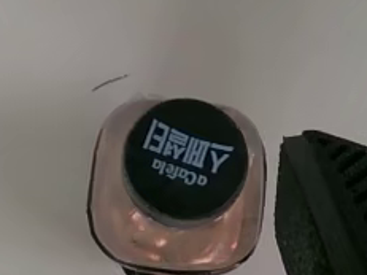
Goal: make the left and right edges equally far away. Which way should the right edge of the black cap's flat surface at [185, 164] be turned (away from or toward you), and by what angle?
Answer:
turn it toward me by 4°
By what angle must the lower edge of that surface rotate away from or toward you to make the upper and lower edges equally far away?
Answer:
turn it away from me by 10°
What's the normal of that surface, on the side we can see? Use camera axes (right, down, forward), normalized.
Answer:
[0.06, -0.21, -0.98]
